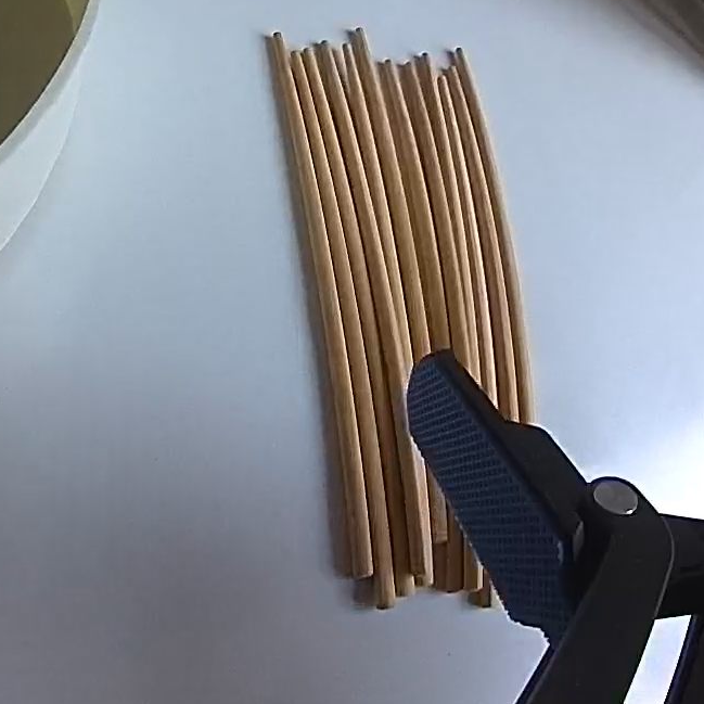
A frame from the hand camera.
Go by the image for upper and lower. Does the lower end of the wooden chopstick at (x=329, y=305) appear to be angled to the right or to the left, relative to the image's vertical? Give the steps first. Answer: Ends: lower (x=360, y=577); upper (x=278, y=33)
Result: To the right
